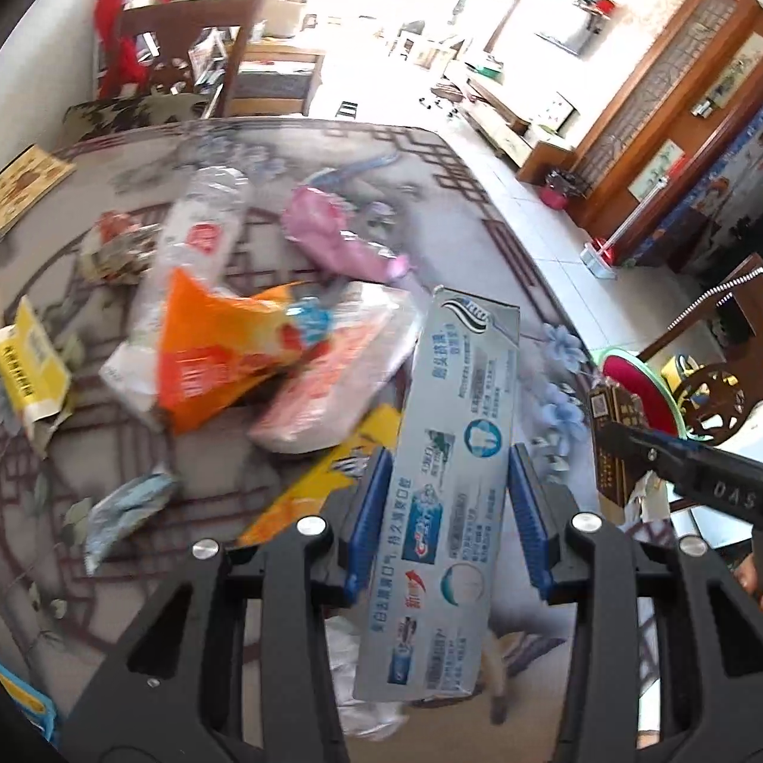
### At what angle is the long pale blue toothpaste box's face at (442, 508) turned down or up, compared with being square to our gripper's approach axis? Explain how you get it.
Normal (right, down, forward): [0.06, -0.39, -0.92]
Fingers: [0.17, -0.31, 0.93]
Result: Up by 42°.

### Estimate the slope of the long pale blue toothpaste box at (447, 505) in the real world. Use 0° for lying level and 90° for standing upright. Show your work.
Ends: lower (409, 711); upper (480, 292)
Axis, upper to lower (right, down, forward): [-0.24, 0.89, -0.39]
Up: [0.23, -0.46, -0.86]
Result: 7°.

